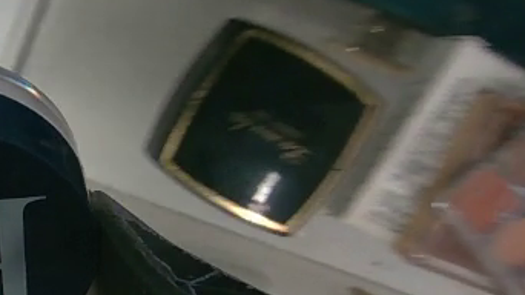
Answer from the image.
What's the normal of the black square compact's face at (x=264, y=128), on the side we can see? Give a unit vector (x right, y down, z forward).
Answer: x=0.40, y=0.20, z=-0.89
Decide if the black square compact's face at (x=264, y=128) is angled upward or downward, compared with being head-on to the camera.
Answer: down
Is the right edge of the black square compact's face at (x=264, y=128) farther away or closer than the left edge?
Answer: farther away
